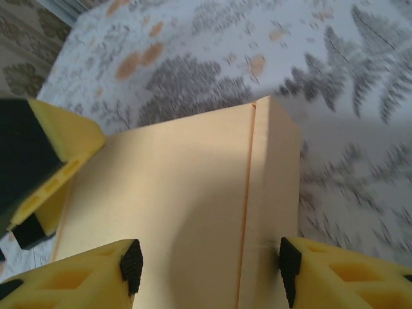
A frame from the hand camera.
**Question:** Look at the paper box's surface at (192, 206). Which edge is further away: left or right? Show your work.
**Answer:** Normal (right, down, forward): [-0.55, -0.29, -0.78]
Result: The left edge

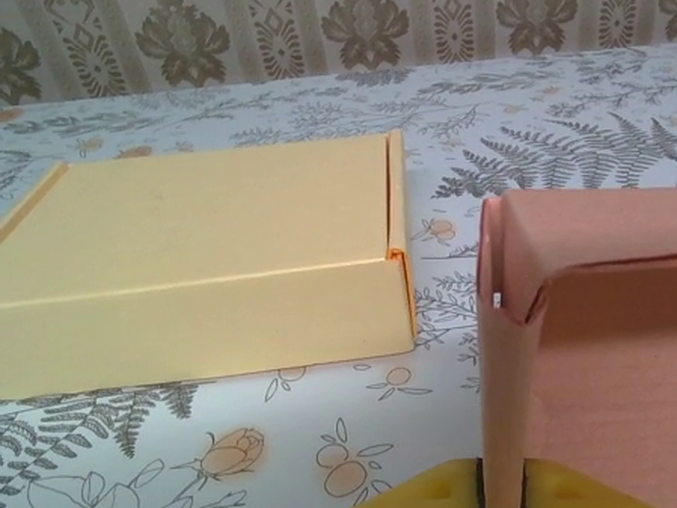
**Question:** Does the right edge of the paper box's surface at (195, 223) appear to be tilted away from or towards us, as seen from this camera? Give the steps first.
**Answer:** Normal (right, down, forward): [-0.18, -0.81, -0.56]
Result: Towards us

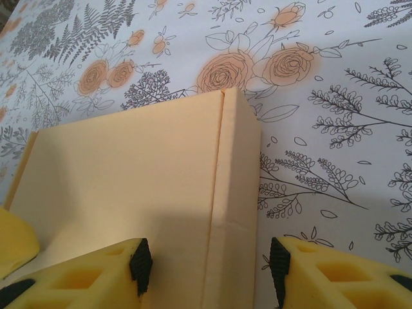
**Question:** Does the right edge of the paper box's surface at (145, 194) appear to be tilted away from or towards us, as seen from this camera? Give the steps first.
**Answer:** Normal (right, down, forward): [-0.46, -0.32, -0.83]
Result: Towards us

